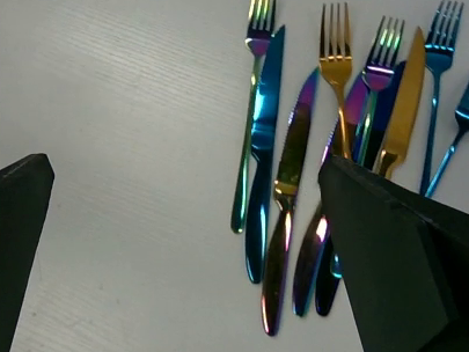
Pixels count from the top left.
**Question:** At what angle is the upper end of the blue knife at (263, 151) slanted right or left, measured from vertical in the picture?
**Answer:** right by 5°

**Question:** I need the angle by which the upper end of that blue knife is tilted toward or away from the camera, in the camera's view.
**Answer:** away by 9°

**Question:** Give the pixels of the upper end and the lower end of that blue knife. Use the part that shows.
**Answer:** (273, 26) and (251, 282)

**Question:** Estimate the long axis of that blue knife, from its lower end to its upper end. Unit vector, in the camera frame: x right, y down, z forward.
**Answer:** x=0.11, y=-0.99, z=0.09

